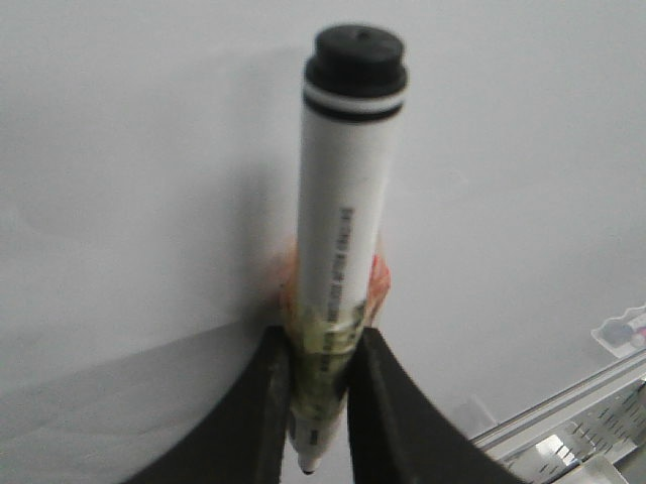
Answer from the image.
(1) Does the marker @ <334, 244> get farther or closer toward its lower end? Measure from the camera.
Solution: farther
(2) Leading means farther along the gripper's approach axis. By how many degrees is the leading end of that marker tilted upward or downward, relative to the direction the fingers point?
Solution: downward by 74°
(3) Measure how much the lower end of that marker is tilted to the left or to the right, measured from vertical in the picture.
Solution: to the left by 7°
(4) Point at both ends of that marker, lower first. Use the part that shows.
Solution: <308, 473> and <360, 25>
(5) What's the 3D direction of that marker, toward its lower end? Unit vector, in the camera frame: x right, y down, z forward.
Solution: [-0.08, 0.78, 0.62]
